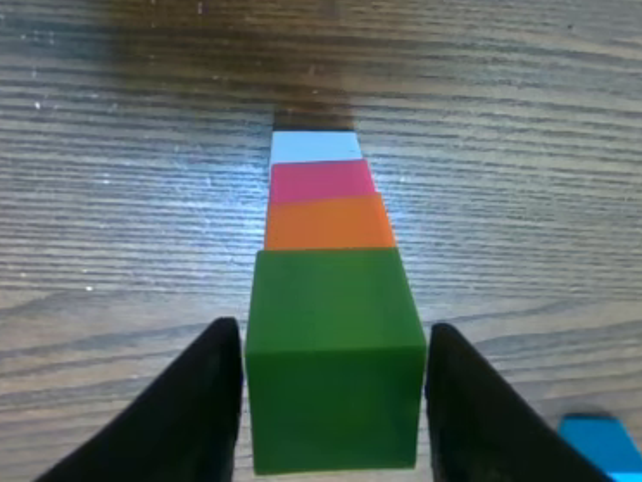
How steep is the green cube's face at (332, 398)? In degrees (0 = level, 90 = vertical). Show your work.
Normal (right, down, forward): [0.04, 0.40, -0.92]
Up: [0.05, 0.49, -0.87]
Result: 6°.
